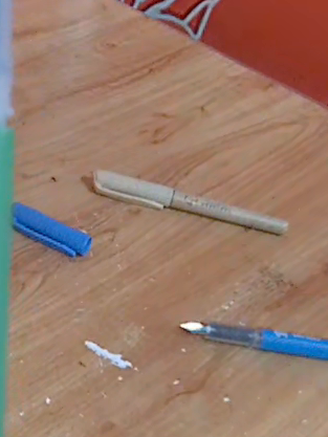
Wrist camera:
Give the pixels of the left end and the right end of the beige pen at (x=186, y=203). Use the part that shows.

(x=91, y=180) and (x=287, y=228)

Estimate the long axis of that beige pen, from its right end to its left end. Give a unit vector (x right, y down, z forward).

(-0.96, -0.24, -0.13)

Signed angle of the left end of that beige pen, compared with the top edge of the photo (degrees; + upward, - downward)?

14

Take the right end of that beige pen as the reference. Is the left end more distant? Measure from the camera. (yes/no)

No.

